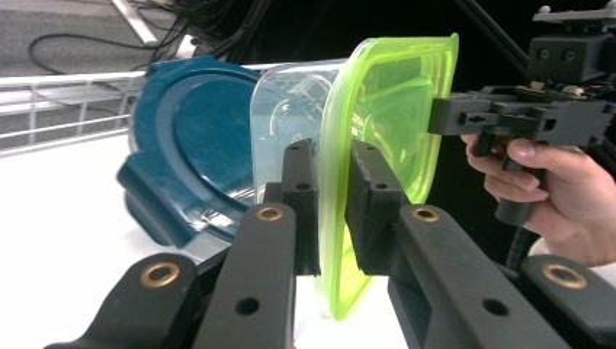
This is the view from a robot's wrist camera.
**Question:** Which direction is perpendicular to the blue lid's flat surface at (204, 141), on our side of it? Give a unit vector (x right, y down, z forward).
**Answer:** [0.58, -0.52, -0.63]

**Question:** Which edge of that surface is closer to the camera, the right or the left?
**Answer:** left

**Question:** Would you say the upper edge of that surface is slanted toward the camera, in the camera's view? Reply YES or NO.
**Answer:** NO

